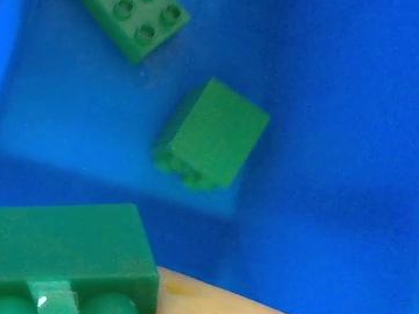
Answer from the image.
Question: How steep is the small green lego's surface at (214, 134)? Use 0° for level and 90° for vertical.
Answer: 2°

